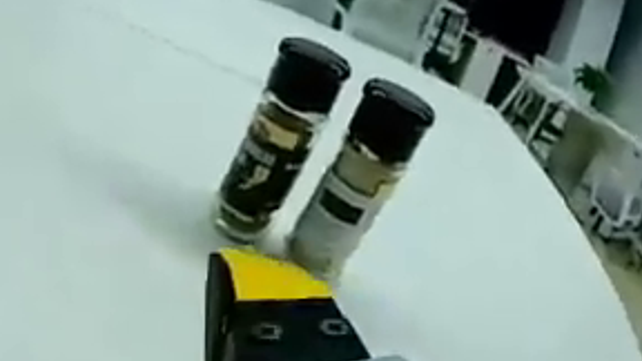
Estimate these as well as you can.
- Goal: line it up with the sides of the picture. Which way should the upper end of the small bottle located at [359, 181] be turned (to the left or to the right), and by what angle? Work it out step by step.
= Ends: upper [409, 91]; lower [301, 265]
Result: Turn it left by 32°
